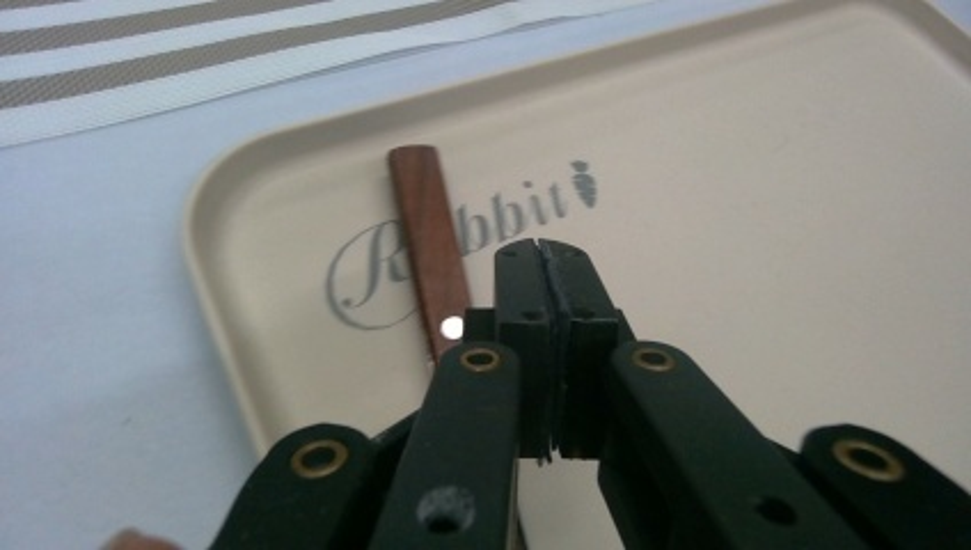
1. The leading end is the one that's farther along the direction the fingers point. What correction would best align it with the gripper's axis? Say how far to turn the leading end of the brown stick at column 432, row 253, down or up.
Turn it down by 50°
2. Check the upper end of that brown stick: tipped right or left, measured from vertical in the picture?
Left
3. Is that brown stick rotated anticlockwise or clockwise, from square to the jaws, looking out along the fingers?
Anticlockwise
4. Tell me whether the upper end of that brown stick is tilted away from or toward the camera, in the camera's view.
Away
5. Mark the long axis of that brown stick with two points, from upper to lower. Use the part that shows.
column 414, row 145 and column 449, row 358
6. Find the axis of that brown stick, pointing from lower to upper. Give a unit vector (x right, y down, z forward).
[-0.19, -0.91, 0.38]
